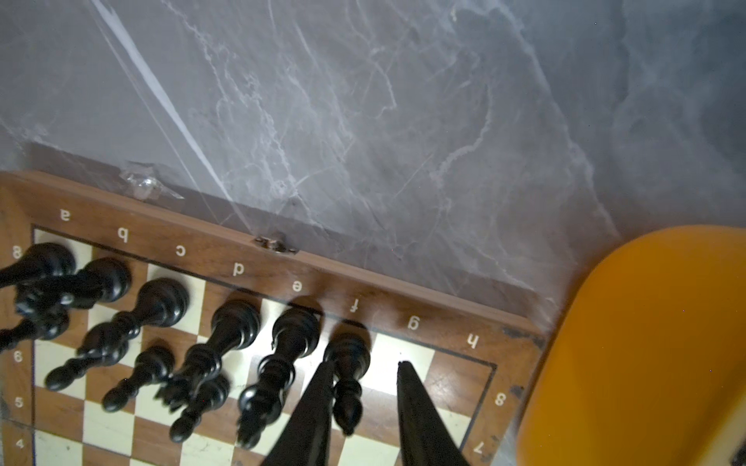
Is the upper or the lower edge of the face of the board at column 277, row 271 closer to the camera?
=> upper
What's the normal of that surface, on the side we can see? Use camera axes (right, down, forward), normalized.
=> [-0.03, 0.23, -0.97]
